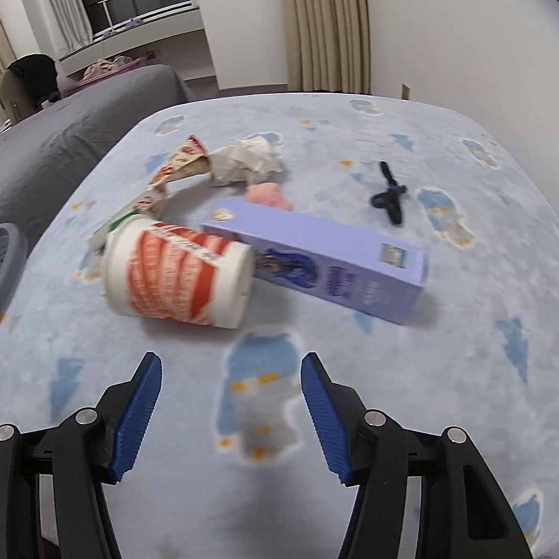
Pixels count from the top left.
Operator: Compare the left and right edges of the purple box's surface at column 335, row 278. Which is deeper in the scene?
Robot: The left edge.
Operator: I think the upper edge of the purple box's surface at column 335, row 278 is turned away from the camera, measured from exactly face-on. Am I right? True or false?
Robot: False.
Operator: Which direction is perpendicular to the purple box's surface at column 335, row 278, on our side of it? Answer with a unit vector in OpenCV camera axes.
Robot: x=-0.39, y=0.72, z=-0.58
